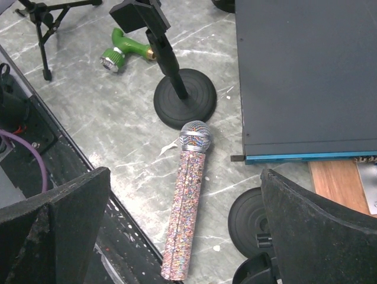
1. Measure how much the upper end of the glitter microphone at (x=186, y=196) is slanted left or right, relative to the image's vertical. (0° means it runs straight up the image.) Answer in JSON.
{"direction": "right", "degrees": 9}
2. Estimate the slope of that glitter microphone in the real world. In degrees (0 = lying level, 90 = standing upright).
2 degrees.
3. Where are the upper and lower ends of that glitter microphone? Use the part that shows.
(x=198, y=120) and (x=173, y=280)
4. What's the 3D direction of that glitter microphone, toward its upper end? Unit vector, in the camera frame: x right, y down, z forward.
x=0.16, y=-0.97, z=0.17
